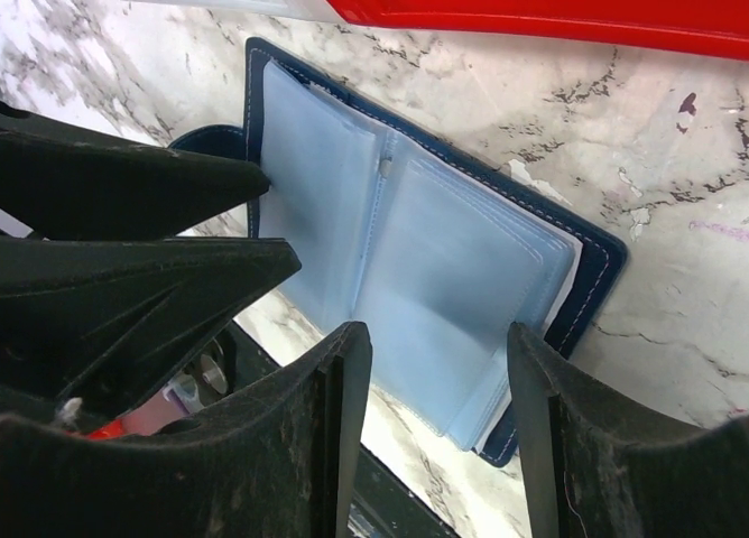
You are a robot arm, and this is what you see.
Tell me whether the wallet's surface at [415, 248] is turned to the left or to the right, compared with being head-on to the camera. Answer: To the left
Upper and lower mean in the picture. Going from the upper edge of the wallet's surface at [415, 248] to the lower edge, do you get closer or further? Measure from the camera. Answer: Further
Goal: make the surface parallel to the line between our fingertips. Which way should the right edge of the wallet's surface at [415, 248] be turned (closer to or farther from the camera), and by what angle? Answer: Turn it farther from the camera by 35 degrees
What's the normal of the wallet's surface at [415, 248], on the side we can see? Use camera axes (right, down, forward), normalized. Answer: [-0.69, 0.34, -0.64]
